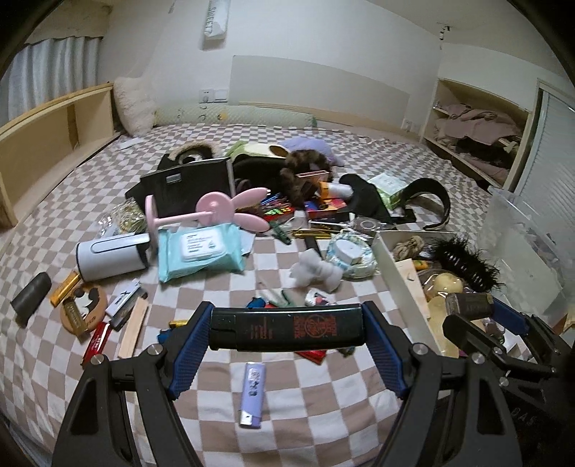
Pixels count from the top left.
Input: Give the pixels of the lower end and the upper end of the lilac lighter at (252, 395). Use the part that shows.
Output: (249, 427) and (255, 362)
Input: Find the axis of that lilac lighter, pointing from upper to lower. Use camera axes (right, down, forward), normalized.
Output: x=-0.02, y=0.60, z=-0.80
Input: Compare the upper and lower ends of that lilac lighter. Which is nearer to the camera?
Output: lower
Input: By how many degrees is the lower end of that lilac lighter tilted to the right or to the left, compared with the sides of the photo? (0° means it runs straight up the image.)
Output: 5° left
